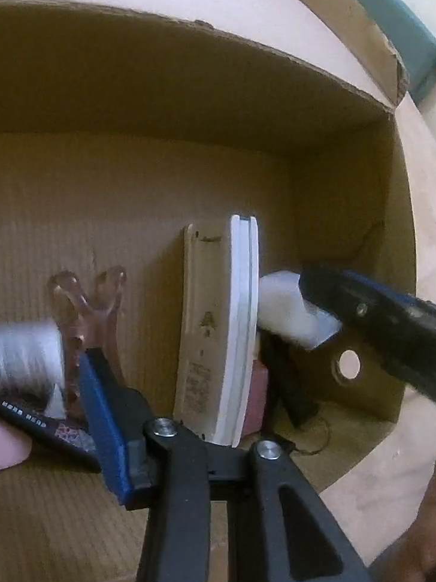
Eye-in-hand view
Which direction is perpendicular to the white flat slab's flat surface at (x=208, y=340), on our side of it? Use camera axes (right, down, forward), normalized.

[-0.78, -0.01, -0.63]

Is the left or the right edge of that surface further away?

left

